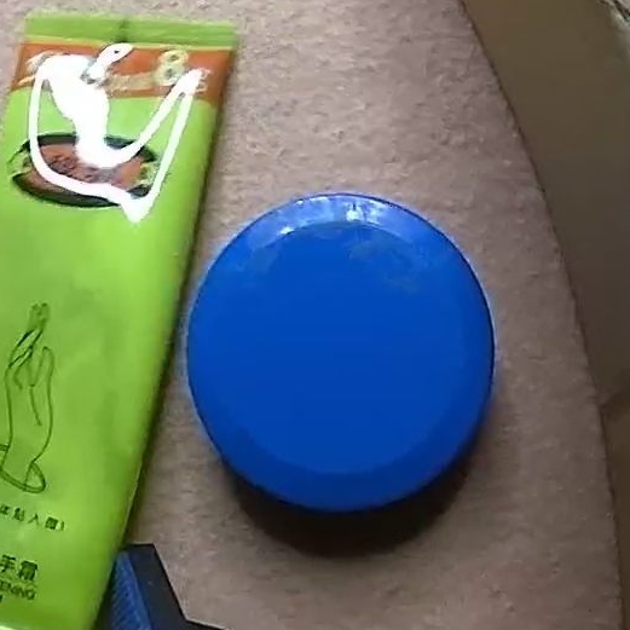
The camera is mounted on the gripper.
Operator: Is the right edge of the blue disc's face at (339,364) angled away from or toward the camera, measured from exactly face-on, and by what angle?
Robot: toward the camera by 5 deg
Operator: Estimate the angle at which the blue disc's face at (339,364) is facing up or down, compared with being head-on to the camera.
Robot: up by 9 deg
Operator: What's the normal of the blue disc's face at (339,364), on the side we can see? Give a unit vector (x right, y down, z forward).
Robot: x=-0.12, y=-0.22, z=-0.97
